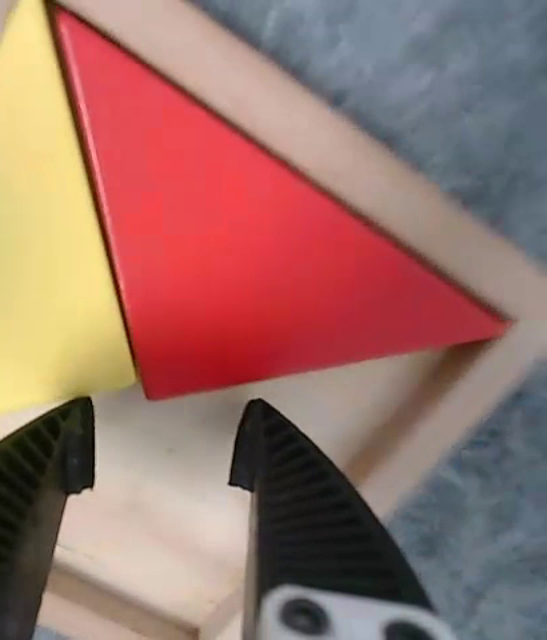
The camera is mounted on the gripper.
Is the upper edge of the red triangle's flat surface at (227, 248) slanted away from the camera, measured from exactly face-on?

Nope.

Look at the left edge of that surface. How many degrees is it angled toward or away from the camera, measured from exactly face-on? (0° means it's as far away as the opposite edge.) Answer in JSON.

{"direction": "toward", "degrees": 9}

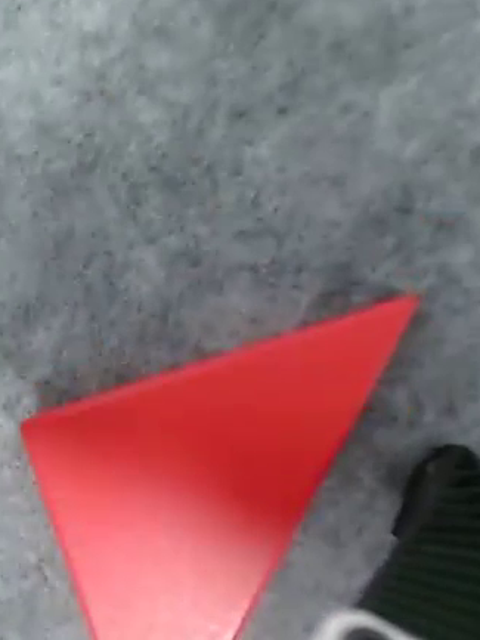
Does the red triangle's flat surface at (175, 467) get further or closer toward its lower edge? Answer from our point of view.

Further.

